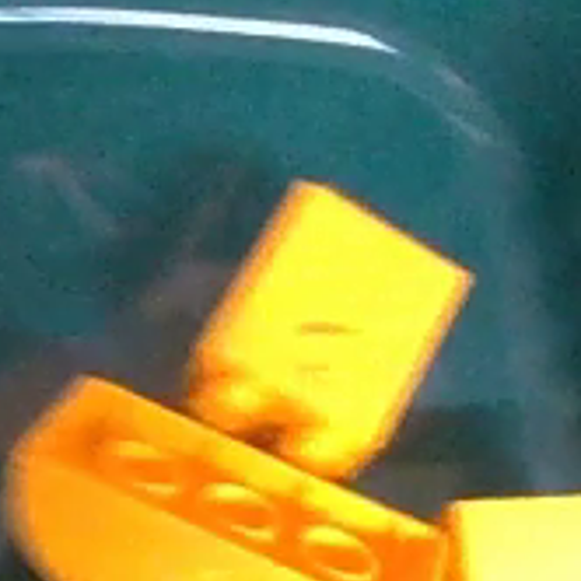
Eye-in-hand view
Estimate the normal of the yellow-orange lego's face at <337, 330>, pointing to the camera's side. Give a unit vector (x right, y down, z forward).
[0.27, -0.45, -0.85]
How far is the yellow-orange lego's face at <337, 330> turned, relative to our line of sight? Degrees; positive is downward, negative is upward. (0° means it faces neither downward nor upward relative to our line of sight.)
-26
